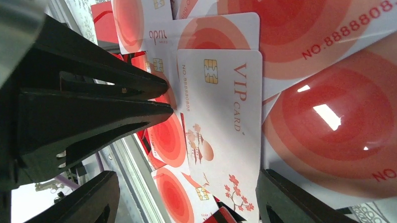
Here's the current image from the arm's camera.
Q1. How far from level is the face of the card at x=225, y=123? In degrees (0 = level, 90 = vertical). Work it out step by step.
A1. Normal (right, down, forward): (-0.75, 0.28, -0.59)
Up: (-0.76, 0.27, -0.59)
Result: 1 degree

